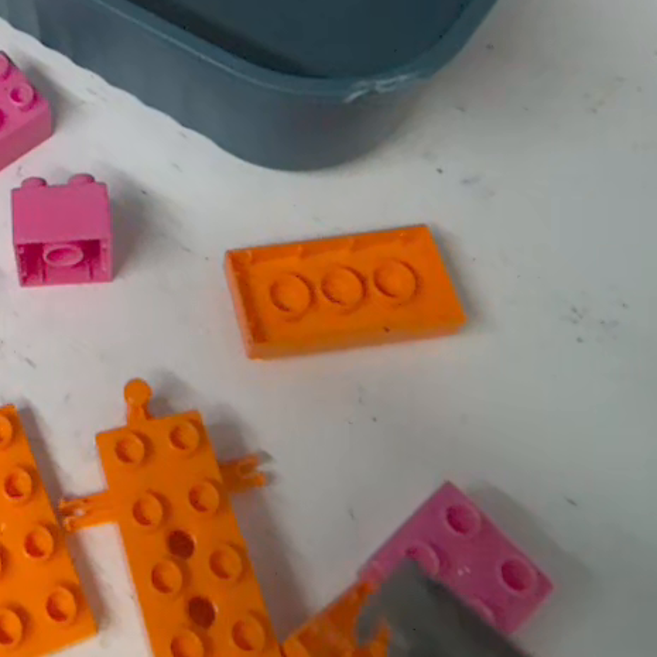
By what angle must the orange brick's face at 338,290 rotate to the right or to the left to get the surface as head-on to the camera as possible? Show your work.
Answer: Normal (right, down, forward): (0.19, -0.34, -0.92)
Result: turn it 12° left
